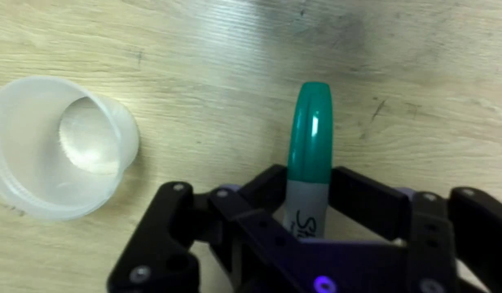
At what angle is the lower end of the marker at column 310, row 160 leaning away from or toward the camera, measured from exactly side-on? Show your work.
Ends: lower column 304, row 238; upper column 315, row 82
Axis, upper to lower (right, down, forward): x=-0.08, y=0.99, z=-0.06
Result: 2° toward
